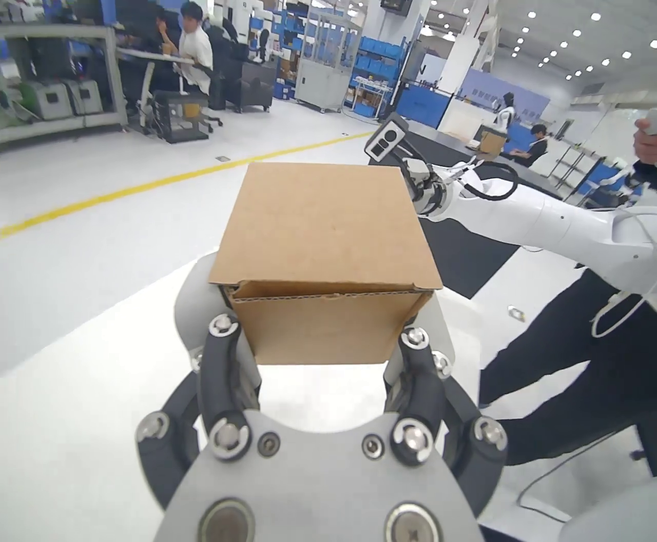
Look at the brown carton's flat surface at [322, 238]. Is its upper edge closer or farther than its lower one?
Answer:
Farther
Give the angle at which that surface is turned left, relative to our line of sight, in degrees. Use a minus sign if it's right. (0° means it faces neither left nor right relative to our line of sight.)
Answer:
-4
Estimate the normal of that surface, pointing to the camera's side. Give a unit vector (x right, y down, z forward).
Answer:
x=0.07, y=-0.61, z=-0.79
